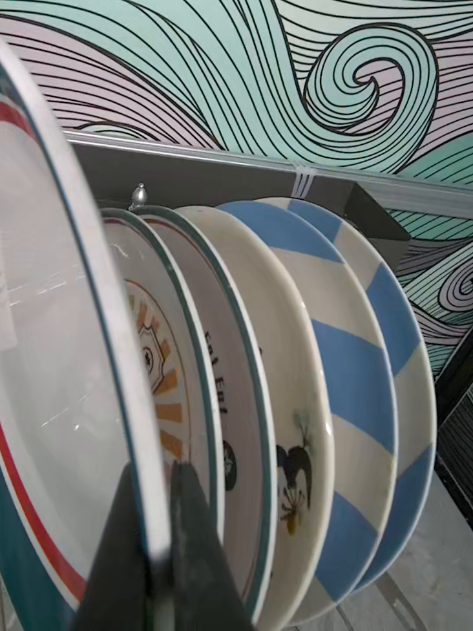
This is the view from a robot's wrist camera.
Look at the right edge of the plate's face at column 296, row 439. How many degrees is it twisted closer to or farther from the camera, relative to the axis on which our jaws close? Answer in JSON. {"direction": "closer", "degrees": 46}
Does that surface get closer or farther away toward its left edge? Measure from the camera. farther away
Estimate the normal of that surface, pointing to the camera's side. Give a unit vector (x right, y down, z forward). x=-0.58, y=-0.03, z=-0.81
